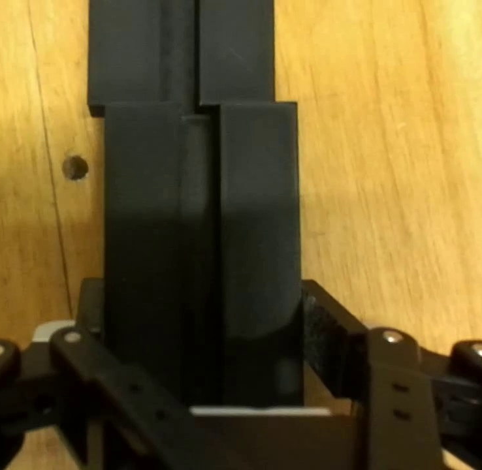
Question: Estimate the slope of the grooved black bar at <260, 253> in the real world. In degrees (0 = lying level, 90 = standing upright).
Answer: 3°

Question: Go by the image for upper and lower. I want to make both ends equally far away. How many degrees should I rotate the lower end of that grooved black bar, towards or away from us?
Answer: 0°

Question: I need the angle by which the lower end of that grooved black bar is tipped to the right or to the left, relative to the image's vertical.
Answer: 0°

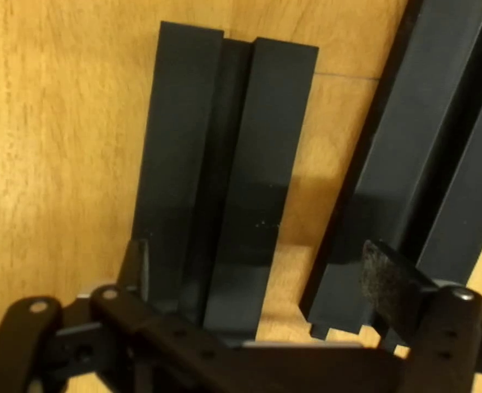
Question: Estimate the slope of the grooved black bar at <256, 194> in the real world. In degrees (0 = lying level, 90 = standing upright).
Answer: 0°

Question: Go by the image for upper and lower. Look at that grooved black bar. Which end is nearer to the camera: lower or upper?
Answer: the upper end

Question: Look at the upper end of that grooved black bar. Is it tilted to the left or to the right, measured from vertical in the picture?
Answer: to the right

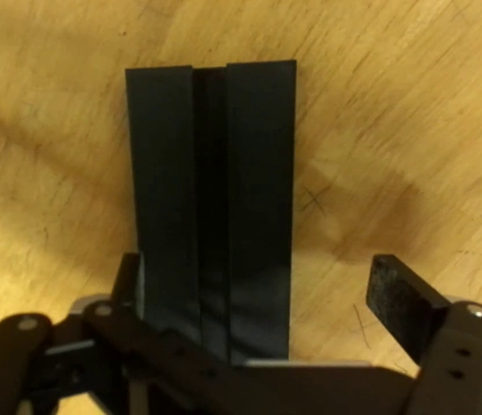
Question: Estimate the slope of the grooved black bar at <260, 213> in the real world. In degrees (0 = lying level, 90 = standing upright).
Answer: 0°

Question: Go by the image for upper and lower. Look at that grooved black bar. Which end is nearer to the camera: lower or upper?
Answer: the upper end

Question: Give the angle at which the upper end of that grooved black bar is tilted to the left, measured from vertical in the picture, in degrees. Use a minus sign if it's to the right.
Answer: -1

